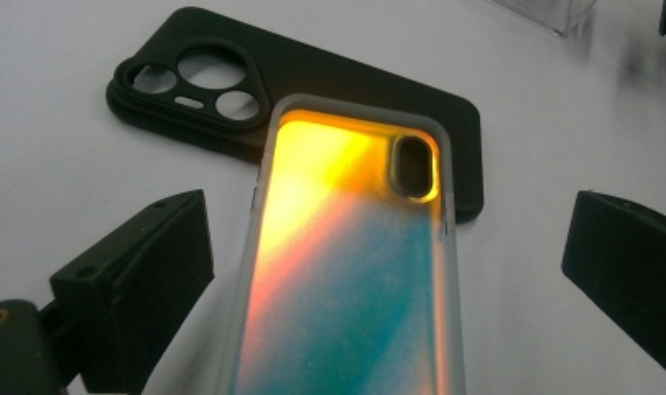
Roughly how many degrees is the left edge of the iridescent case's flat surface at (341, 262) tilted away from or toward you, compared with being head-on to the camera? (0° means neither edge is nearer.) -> 12 degrees toward me
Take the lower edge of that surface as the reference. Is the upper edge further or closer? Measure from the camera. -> further
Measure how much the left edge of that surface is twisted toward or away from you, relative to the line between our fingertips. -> 12 degrees toward me
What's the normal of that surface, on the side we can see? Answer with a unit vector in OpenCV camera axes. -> x=0.17, y=-0.45, z=-0.88
